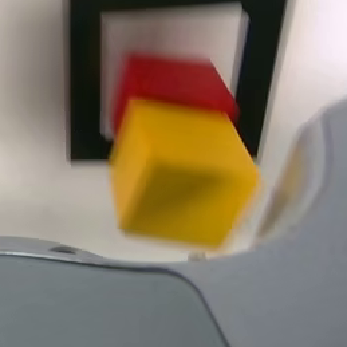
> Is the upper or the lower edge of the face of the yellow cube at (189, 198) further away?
the lower edge
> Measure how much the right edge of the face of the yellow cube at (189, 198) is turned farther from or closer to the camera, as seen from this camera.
12 degrees farther from the camera
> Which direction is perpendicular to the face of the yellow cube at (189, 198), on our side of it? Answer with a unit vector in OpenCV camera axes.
x=0.15, y=0.62, z=-0.77
